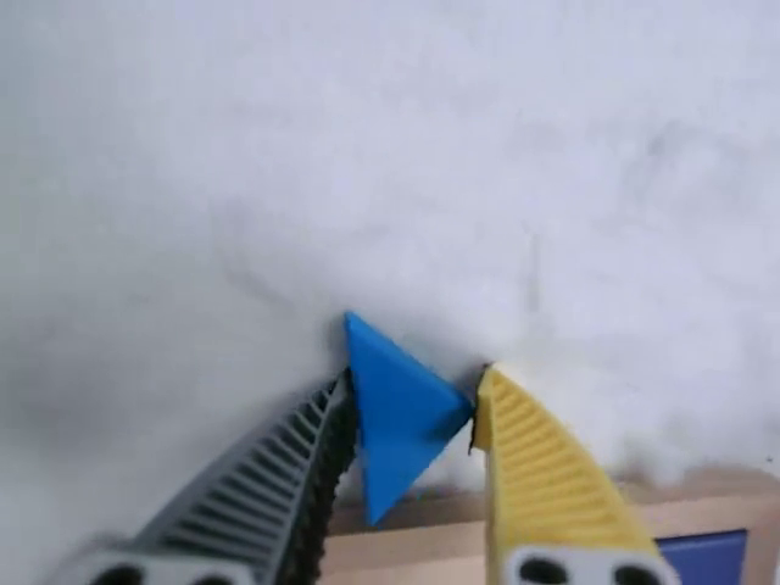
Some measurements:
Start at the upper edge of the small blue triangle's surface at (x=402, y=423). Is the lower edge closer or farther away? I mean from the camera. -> Farther away.
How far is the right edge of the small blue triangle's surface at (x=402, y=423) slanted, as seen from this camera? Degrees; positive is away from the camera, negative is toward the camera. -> 2
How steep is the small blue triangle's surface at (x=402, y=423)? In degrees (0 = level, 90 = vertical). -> 3 deg.
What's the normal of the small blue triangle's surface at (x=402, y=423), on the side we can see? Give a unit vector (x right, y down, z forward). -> (0.02, 0.21, -0.98)
